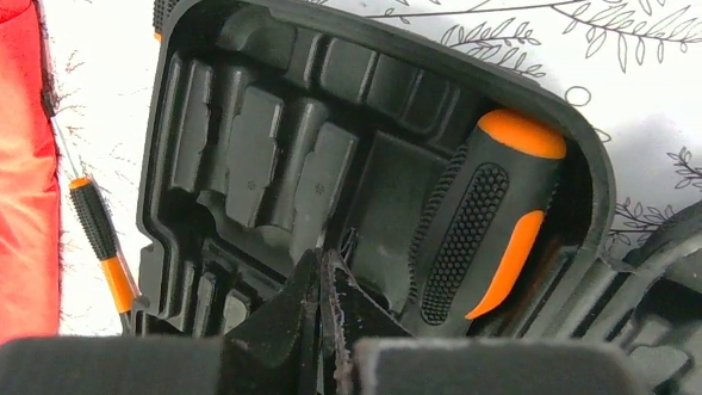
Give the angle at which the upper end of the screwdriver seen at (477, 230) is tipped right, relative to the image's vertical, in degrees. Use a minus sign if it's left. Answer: 23
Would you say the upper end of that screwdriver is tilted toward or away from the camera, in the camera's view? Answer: Toward the camera
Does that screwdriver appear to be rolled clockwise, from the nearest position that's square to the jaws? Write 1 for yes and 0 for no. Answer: 1
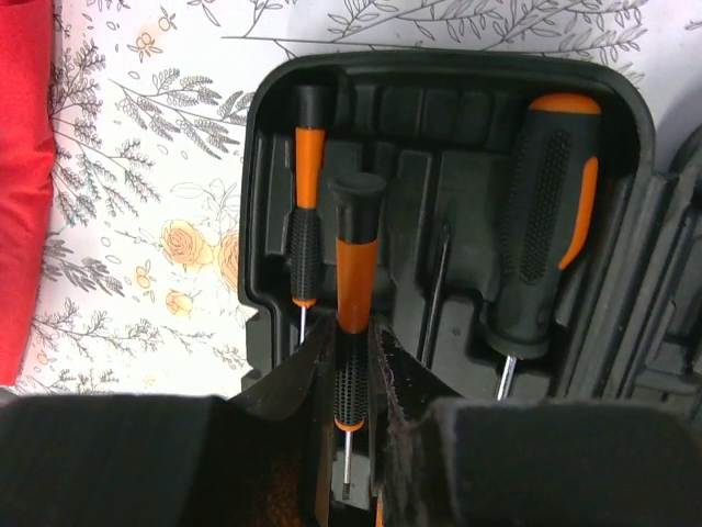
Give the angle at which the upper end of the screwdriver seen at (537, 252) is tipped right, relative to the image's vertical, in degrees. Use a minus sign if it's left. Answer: 13
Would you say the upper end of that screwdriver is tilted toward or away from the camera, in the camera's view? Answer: Toward the camera
